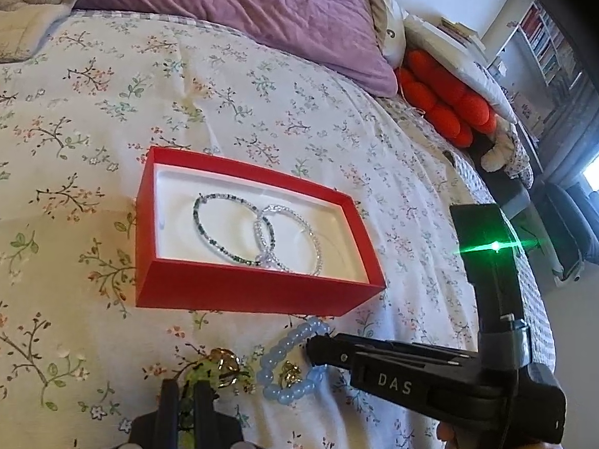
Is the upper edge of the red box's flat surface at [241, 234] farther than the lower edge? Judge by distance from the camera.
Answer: yep
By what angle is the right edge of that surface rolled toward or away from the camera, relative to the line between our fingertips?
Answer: away by 18°
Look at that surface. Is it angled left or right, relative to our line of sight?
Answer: right
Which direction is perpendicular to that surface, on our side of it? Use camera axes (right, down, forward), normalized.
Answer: (0.60, -0.53, -0.61)
